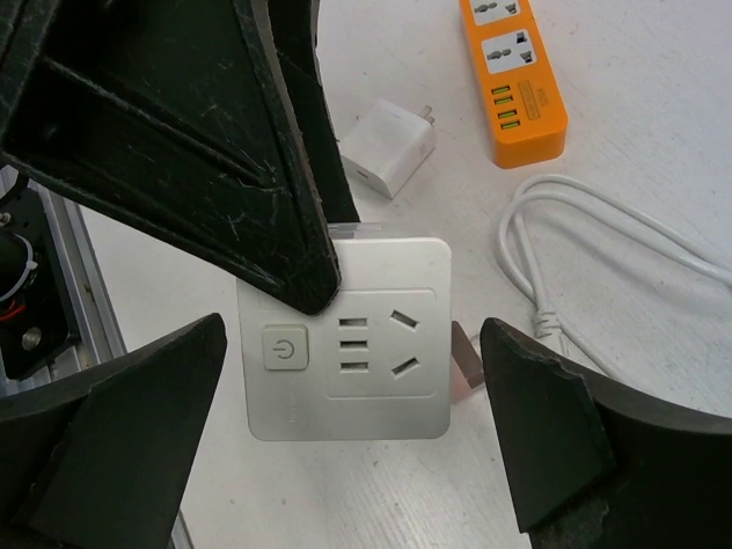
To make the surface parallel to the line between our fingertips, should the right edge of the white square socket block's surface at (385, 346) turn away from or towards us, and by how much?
Turn it away from us by 1°.
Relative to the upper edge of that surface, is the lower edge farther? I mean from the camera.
Yes.
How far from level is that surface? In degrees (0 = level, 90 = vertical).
34°.
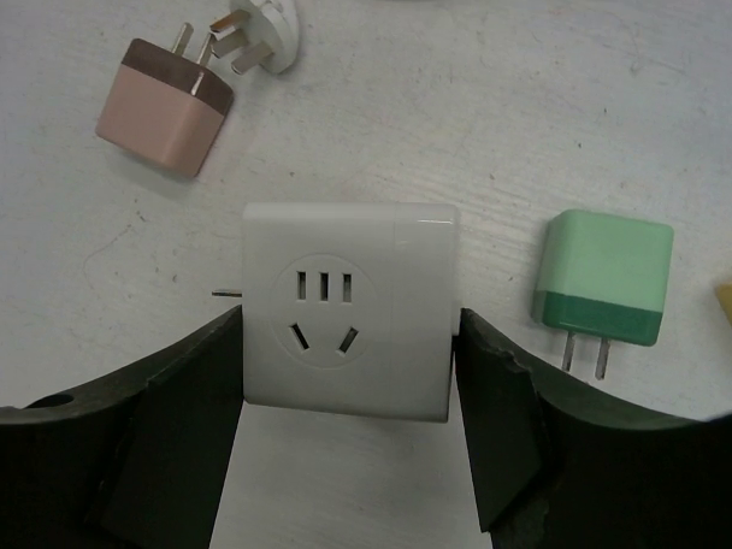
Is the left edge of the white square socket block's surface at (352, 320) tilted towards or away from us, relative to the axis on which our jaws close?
Away.
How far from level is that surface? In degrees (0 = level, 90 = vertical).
6°.
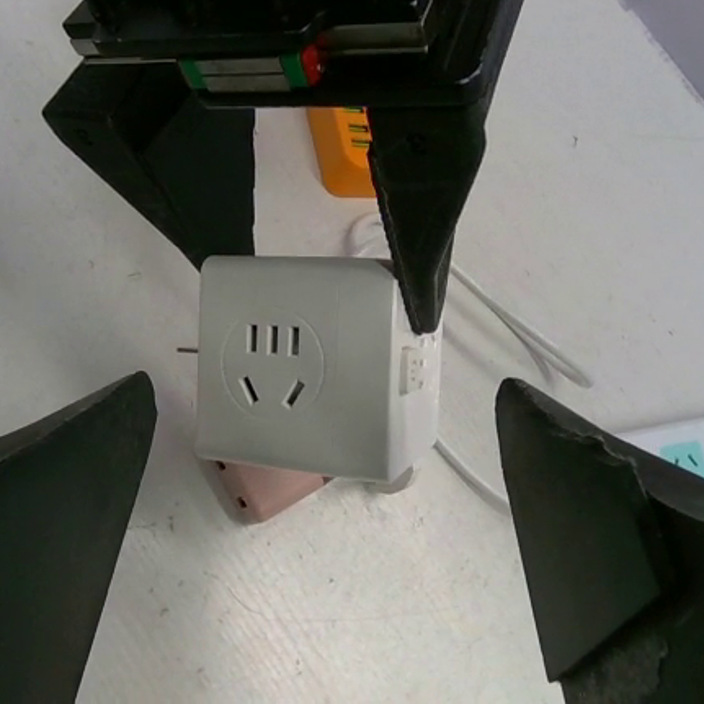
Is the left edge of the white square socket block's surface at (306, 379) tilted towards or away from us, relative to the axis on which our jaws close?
Away.
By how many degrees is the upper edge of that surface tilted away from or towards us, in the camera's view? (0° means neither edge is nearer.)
Towards by 5°.
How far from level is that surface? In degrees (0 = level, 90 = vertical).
45°.
